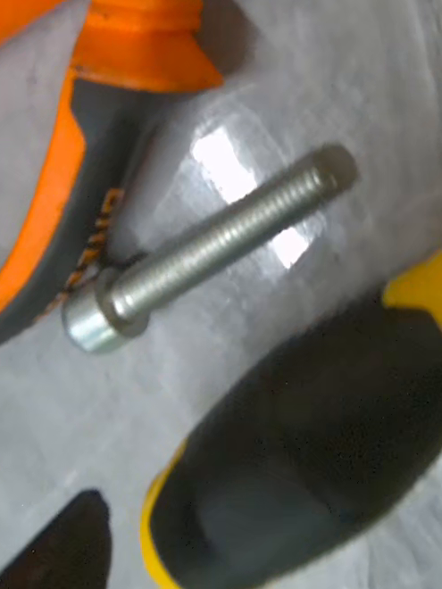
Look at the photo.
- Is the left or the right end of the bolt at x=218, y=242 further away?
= Left
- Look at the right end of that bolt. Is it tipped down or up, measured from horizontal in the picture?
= Up
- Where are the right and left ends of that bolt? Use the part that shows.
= x=352, y=156 and x=68, y=337
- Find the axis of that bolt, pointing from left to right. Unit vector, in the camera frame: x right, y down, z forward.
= (0.80, -0.46, -0.38)
